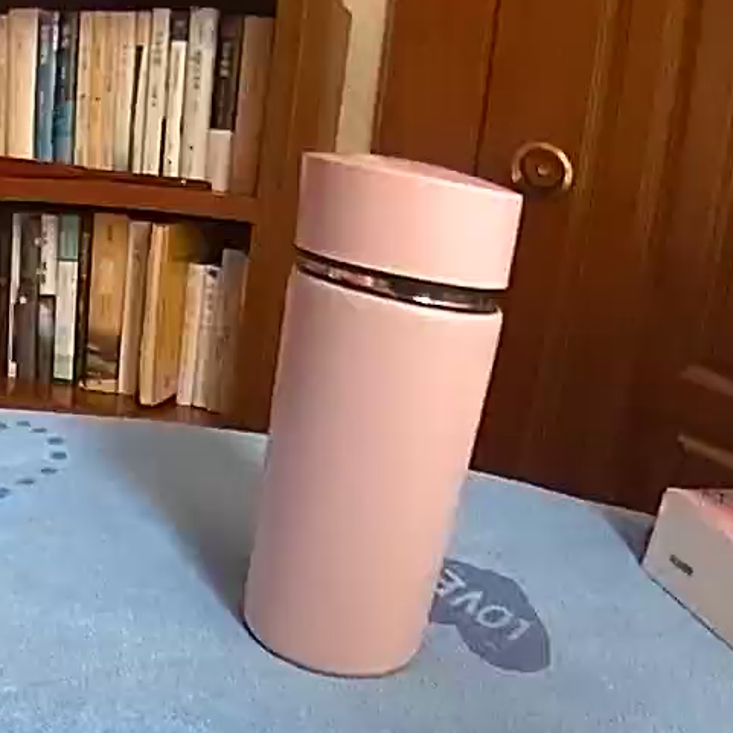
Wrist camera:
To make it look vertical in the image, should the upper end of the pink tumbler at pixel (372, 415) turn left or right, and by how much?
turn it left by 9°
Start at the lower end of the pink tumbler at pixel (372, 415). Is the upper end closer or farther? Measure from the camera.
closer
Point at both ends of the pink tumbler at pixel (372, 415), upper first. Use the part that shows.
(405, 160) and (328, 672)
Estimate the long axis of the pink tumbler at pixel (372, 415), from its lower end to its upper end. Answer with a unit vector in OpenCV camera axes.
(0.15, -0.95, -0.26)
